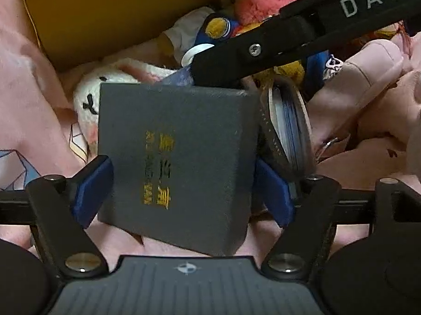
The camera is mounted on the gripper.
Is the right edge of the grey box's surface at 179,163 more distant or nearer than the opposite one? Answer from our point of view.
nearer
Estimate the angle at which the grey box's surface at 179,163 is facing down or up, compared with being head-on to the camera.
1° down
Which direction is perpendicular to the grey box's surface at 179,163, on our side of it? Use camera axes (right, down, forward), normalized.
[-0.43, 0.01, -0.90]
